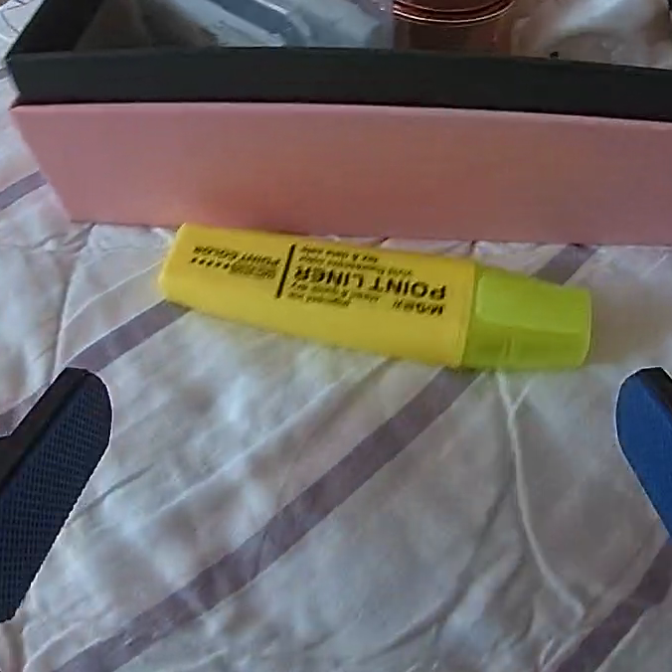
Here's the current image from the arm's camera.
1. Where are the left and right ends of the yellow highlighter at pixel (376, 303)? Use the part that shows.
(161, 259) and (592, 337)
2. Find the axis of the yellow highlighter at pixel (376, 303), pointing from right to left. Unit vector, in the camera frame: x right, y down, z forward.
[-0.97, -0.19, 0.15]
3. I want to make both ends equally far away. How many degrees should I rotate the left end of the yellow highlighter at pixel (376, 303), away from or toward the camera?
turn it 6° toward the camera
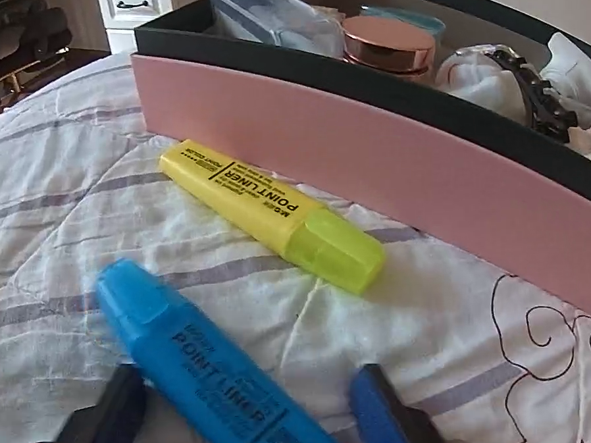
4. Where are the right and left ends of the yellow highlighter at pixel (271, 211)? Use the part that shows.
(375, 278) and (166, 148)
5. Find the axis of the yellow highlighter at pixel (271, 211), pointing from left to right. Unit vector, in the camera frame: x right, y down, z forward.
[0.77, 0.48, -0.42]
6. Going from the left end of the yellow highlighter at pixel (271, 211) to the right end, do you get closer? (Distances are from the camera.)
yes
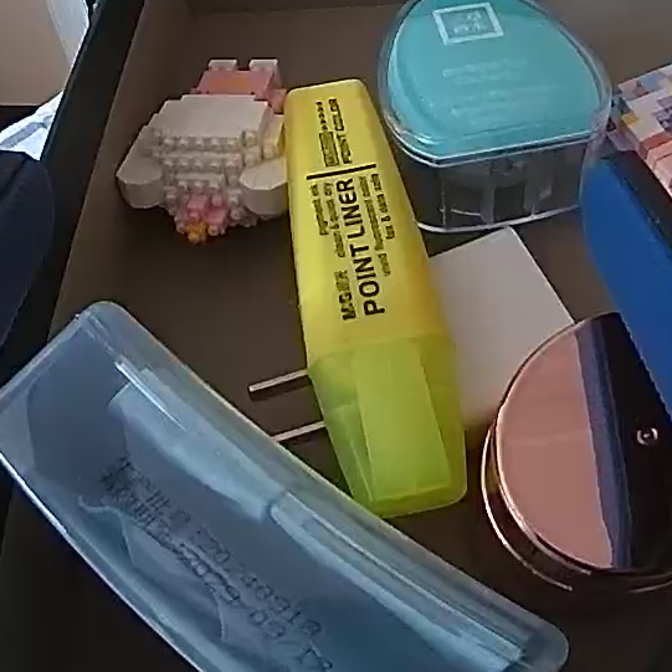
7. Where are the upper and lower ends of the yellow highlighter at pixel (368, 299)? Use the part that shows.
(325, 82) and (411, 513)
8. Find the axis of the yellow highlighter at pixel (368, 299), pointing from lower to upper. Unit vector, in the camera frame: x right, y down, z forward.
[-0.13, -0.86, 0.50]
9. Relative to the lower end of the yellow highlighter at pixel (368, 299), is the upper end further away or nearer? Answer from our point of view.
further away
